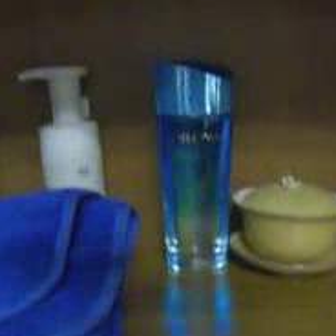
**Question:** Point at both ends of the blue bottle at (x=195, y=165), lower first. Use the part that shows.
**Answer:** (x=196, y=272) and (x=194, y=61)

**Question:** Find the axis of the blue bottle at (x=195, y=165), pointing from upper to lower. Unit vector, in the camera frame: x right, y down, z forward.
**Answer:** [0.03, 0.96, 0.26]

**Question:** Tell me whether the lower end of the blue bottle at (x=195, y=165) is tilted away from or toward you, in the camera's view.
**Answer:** away

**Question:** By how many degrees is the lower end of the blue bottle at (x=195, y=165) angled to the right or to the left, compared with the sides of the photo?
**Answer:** 0 degrees

